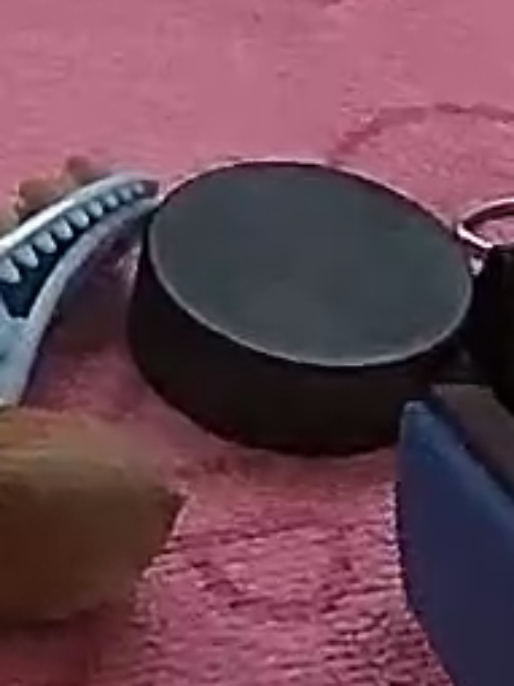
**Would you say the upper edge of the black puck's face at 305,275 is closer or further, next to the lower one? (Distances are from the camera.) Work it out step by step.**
Normal (right, down, forward): x=0.18, y=-0.73, z=-0.67
Result: further

